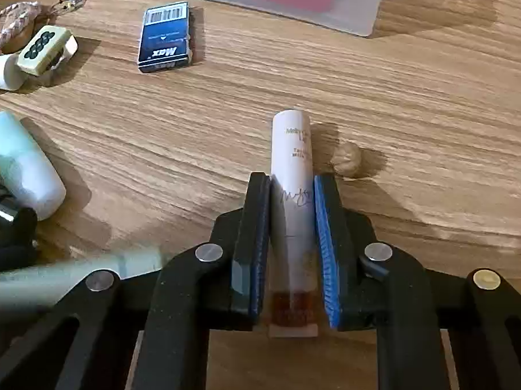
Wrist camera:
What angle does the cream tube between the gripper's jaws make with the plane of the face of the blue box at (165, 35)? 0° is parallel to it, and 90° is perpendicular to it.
0°
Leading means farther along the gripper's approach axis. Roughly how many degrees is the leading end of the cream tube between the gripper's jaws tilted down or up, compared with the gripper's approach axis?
up by 37°
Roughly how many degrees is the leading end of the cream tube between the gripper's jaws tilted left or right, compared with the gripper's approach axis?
left by 2°
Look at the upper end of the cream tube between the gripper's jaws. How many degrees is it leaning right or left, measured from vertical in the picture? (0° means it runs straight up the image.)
left by 2°
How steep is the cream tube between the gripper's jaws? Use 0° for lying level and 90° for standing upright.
0°
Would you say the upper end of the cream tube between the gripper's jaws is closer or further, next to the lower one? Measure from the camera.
further
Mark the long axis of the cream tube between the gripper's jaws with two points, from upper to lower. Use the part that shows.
(288, 109) and (296, 337)
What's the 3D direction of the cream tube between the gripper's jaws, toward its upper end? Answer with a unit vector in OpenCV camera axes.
(0.01, -0.92, 0.38)
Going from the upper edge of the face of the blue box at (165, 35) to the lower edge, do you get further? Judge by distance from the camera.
no
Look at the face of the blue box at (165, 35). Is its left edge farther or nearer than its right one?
farther
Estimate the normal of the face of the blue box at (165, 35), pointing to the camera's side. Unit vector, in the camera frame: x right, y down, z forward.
(-0.10, -0.38, -0.92)
